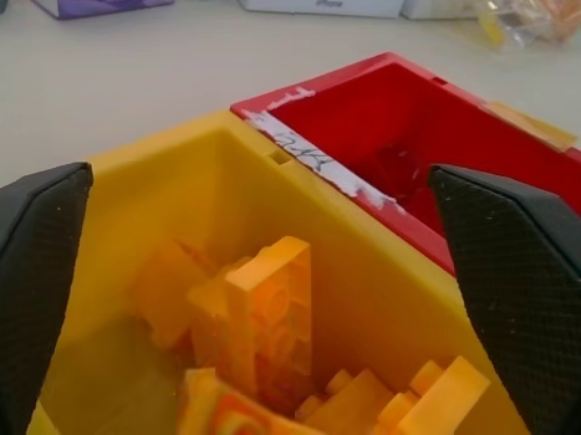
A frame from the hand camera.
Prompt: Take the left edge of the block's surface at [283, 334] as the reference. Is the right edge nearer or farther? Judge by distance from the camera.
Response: farther

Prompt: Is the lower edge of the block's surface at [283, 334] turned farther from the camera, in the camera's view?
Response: yes

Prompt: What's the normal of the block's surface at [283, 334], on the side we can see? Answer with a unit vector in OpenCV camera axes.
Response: [0.76, 0.24, -0.61]

